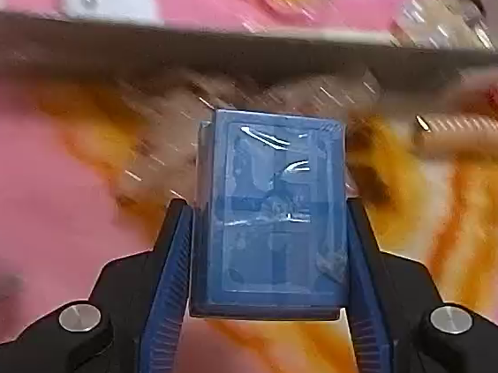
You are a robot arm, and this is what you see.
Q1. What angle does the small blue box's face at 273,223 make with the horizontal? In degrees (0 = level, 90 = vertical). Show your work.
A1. Normal (right, down, forward): [0.05, -0.32, -0.95]
Up: [0.31, -0.44, -0.84]
Result: 18 degrees

